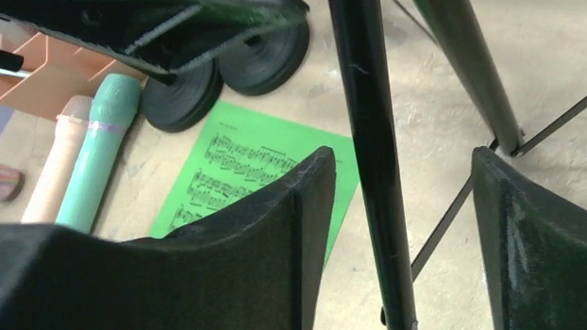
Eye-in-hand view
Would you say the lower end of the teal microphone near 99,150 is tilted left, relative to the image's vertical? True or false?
True
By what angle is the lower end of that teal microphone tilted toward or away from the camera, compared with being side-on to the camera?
Toward the camera by 2 degrees
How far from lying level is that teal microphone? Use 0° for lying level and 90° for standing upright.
4 degrees
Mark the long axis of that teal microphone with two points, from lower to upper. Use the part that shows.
70,231 and 126,75
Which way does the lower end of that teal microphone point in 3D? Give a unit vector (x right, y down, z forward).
[-0.21, 0.97, -0.09]
